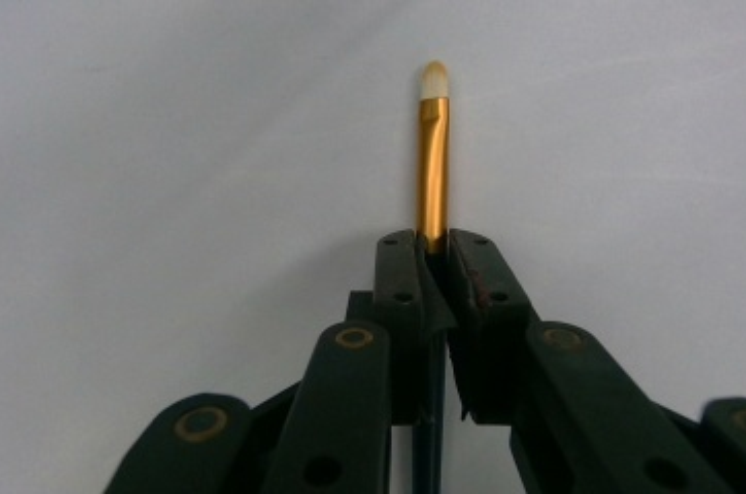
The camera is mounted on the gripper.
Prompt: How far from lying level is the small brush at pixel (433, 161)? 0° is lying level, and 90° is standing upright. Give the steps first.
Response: Ends: upper (433, 62); lower (433, 254)
Axis, lower to upper (right, down, forward): (0.00, -1.00, -0.06)
Up: (-0.01, 0.04, -1.00)
Result: 1°.

